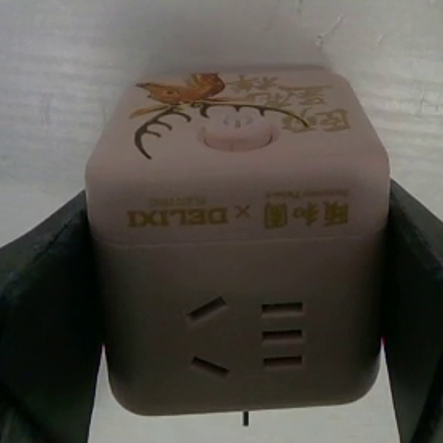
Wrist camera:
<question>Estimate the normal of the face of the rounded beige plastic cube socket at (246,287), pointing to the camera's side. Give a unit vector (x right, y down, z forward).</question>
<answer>(-0.02, 0.50, -0.87)</answer>
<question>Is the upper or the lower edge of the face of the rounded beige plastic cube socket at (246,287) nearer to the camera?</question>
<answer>The upper edge</answer>
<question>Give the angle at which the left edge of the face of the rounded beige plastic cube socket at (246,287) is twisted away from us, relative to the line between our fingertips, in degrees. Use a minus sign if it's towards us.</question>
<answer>-4</answer>
